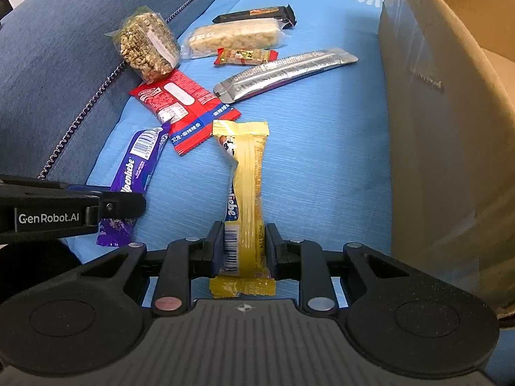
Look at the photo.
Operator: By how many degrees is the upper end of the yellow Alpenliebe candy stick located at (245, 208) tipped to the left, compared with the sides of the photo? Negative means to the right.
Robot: -1
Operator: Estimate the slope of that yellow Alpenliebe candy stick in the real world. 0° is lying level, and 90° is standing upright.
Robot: 8 deg
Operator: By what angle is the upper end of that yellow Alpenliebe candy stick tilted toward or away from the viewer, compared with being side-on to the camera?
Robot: 16 deg away
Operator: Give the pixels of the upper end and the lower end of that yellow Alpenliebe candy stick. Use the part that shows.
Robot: (246, 119) and (243, 296)
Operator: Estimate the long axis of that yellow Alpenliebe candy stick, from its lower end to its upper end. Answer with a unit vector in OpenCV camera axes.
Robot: [0.00, -0.95, 0.30]
